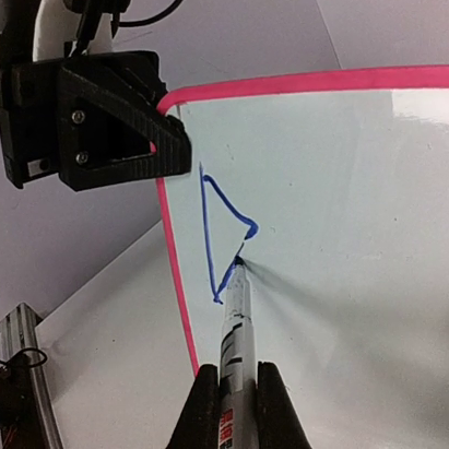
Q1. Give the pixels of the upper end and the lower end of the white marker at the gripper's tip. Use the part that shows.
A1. (238, 259) and (237, 448)

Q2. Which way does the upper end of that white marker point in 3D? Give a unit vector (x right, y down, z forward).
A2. (0.04, -0.37, 0.93)

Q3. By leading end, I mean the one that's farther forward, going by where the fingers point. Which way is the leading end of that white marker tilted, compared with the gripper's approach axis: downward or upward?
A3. Downward.

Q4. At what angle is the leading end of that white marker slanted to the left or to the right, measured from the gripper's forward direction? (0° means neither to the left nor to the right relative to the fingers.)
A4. 0°.

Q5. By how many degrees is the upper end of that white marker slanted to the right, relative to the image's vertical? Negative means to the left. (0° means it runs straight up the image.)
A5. 0

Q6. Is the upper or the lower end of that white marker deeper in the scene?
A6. The upper end.

